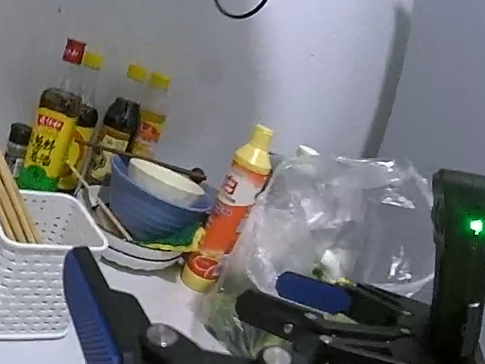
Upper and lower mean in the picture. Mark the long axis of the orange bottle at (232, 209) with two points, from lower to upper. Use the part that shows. (190, 287) and (266, 127)
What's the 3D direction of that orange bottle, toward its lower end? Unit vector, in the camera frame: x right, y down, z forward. [-0.42, 0.89, 0.19]
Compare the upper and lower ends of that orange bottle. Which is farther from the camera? the lower end
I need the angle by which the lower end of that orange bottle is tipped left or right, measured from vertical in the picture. left by 25°
